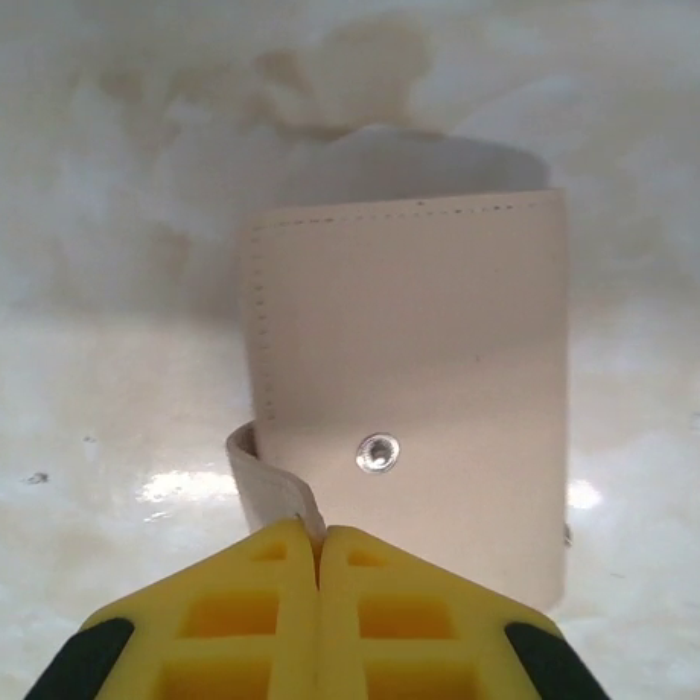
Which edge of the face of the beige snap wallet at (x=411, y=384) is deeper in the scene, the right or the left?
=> right
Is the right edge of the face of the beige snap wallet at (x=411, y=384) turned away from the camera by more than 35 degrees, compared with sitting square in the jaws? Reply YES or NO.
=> NO
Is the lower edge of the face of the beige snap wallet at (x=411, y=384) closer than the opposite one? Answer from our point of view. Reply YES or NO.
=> NO
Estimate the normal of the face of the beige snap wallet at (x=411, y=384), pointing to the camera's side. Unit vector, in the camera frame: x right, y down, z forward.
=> (0.41, 0.19, -0.89)
